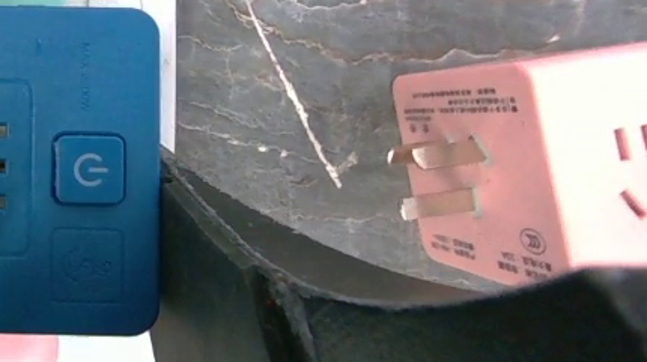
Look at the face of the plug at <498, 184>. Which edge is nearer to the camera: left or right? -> Right.
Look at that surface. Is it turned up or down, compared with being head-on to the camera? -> Down.
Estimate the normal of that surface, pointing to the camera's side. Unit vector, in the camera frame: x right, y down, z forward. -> [-0.89, 0.18, -0.41]
